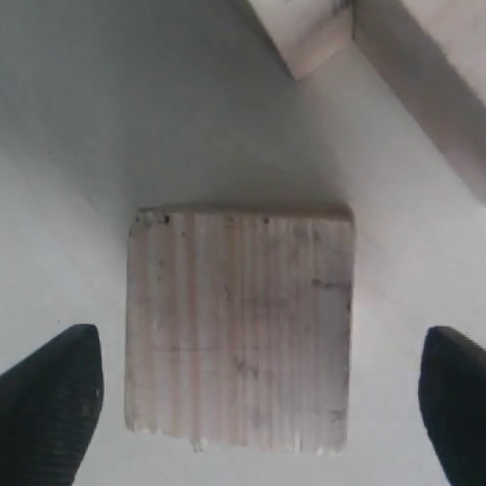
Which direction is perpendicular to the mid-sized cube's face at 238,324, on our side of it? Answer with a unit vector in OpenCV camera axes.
[-0.21, 0.10, -0.97]
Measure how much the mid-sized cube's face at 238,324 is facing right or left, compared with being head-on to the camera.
13° left
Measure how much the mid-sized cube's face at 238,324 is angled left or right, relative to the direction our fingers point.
12° left
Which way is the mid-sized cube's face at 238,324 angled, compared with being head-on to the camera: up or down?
down
